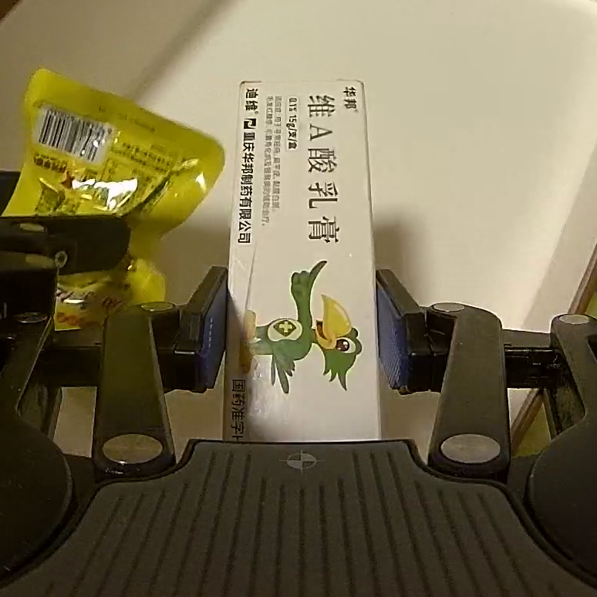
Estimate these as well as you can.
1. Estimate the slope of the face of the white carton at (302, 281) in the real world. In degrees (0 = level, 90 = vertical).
7°
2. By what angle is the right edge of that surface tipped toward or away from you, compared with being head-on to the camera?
toward by 2°
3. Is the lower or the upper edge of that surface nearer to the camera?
lower
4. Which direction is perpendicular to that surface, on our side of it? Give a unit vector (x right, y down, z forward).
[-0.04, -0.30, -0.95]
